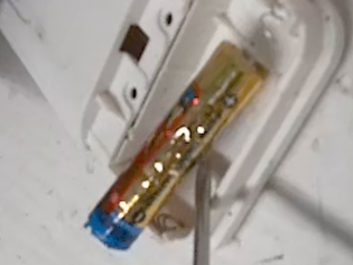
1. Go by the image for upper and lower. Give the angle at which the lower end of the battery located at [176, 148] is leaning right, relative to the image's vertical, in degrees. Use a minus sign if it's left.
-38
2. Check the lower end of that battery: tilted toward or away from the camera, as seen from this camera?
Away from the camera.
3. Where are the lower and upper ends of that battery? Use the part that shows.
[102, 244] and [250, 52]
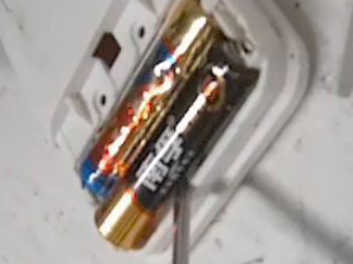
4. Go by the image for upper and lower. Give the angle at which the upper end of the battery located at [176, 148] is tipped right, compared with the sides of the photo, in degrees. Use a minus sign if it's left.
35
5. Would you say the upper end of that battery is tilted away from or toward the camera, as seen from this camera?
Toward the camera.
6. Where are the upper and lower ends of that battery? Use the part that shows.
[244, 52] and [111, 242]
